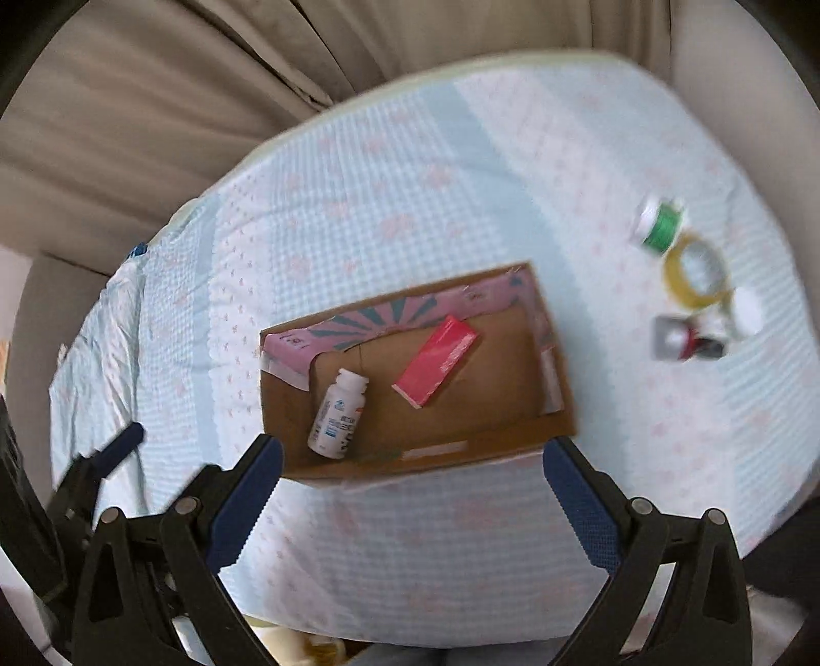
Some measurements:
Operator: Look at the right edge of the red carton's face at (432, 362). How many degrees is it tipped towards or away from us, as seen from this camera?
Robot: Towards us by 14°
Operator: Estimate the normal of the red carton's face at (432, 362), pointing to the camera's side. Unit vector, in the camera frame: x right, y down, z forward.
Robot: (-0.31, -0.19, -0.93)
